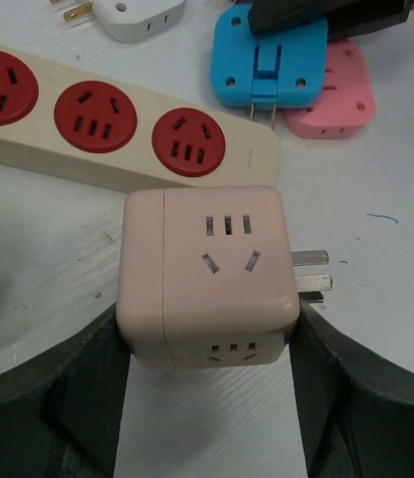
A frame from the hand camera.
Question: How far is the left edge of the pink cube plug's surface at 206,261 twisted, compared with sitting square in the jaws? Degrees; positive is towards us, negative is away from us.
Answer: 2

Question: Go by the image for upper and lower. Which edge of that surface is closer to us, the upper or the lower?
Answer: lower

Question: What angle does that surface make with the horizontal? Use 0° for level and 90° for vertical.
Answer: 21 degrees

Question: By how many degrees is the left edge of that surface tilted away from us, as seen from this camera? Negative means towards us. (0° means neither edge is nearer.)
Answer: 1

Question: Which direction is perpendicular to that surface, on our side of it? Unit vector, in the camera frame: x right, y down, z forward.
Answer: (-0.02, -0.50, -0.86)

